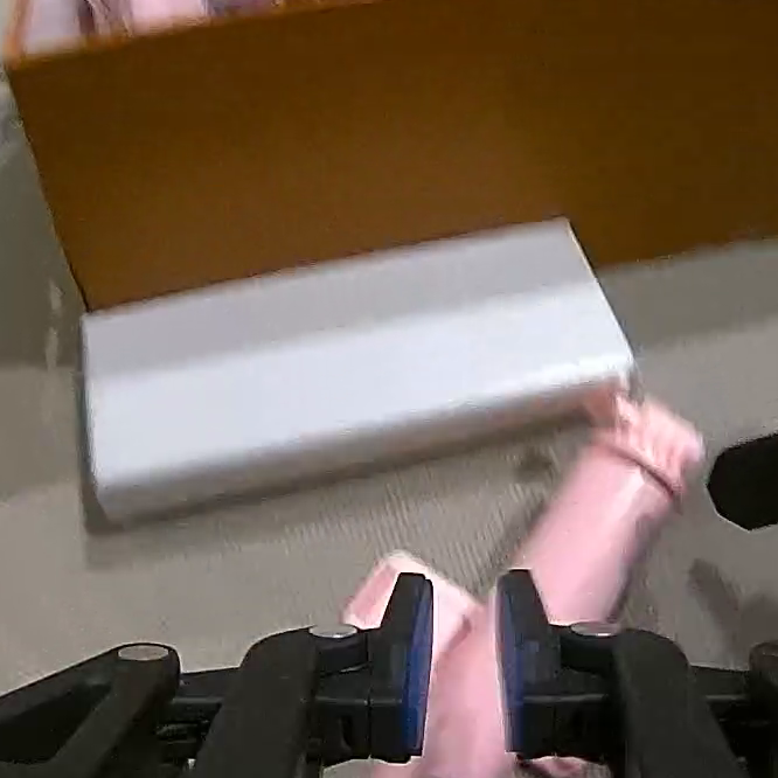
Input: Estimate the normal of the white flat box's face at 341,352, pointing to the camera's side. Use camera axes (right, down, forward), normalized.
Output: x=0.00, y=-0.52, z=-0.85
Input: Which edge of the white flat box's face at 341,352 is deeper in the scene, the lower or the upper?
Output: Upper
